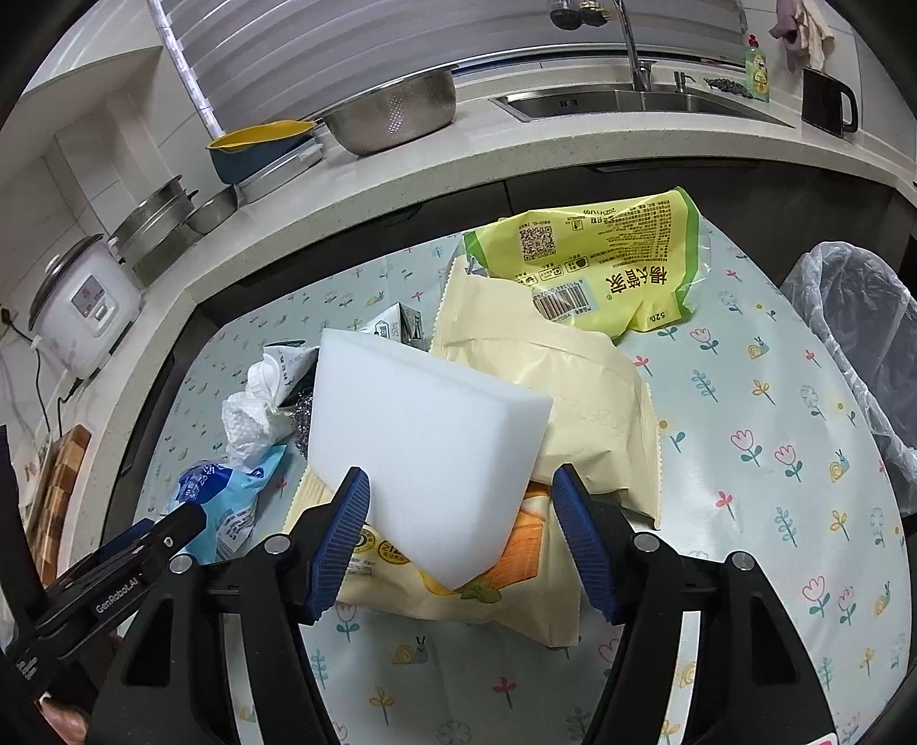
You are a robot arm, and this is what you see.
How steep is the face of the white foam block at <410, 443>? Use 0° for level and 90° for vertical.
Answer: 39°
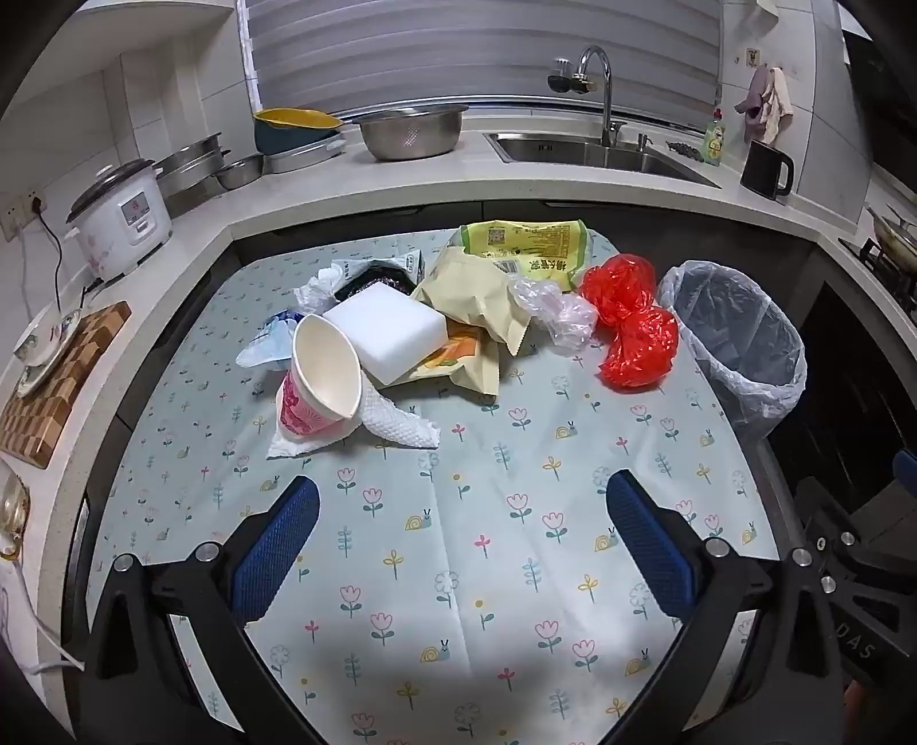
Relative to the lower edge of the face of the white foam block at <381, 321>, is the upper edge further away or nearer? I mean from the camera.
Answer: Further away
